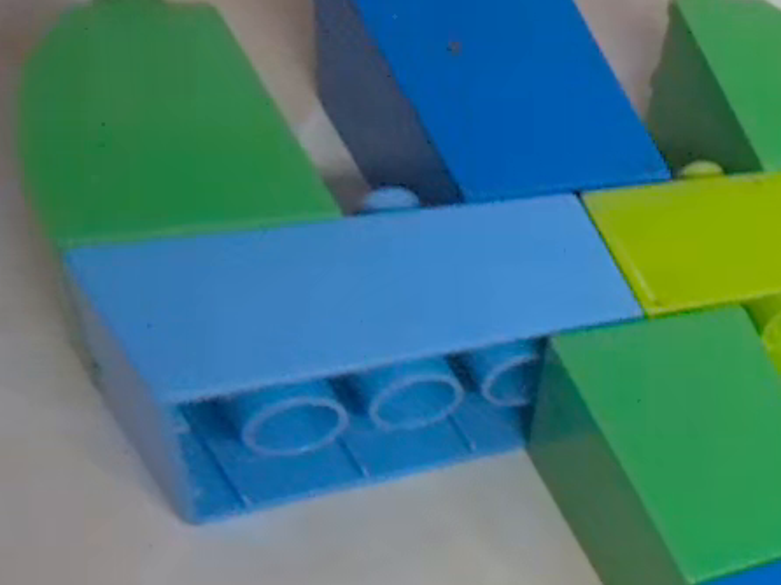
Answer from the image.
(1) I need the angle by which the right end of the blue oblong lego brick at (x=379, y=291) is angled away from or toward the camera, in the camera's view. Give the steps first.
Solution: Ends: right (x=619, y=250); left (x=96, y=339)
Axis, left to right (right, down, forward): [0.91, -0.29, 0.28]
Result: Away by 16°.
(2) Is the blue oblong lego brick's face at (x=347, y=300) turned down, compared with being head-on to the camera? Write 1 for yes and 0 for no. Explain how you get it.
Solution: Normal (right, down, forward): [0.08, -0.54, -0.84]
Result: 0
